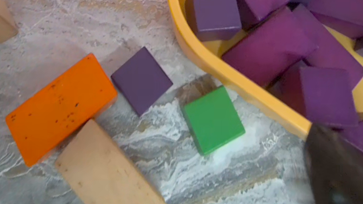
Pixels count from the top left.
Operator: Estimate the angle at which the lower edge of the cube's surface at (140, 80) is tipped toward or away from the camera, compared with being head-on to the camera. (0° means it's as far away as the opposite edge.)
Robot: toward by 6 degrees
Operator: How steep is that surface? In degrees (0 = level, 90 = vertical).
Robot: 2 degrees
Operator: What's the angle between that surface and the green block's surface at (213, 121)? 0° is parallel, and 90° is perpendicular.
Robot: 1 degree
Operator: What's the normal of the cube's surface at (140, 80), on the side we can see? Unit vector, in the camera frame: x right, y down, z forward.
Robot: (0.18, -0.05, -0.98)
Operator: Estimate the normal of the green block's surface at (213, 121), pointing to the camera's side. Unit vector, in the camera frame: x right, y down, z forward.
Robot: (0.15, -0.04, -0.99)
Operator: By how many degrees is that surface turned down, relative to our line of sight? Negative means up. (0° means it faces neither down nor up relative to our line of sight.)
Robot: 0
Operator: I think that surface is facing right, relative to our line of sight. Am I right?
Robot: yes
